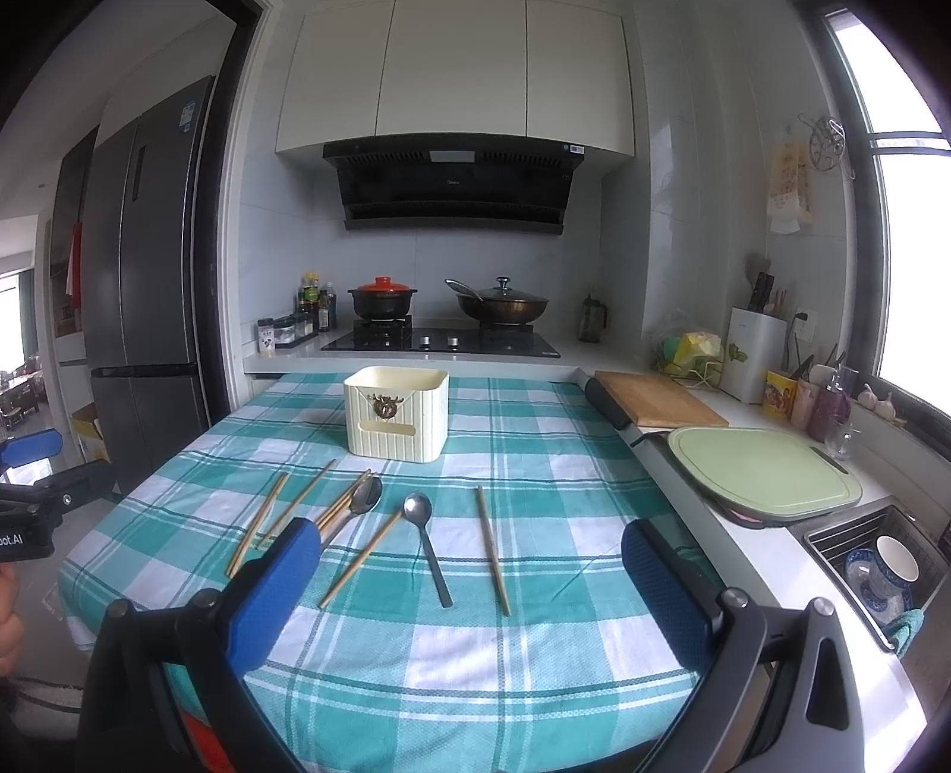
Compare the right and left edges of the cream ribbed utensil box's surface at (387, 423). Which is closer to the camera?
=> the right edge
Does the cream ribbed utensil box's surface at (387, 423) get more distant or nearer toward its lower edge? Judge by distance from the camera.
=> more distant
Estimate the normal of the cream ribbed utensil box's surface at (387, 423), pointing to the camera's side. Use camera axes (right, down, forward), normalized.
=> [-0.10, 0.31, -0.95]
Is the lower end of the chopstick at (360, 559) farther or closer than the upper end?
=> closer
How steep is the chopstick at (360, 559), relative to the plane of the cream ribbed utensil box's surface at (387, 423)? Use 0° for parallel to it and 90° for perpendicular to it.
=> 78 degrees
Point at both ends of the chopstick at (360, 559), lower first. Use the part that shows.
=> (319, 607) and (401, 510)
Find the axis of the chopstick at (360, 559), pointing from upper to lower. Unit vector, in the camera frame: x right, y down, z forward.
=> [-0.30, 0.28, -0.91]
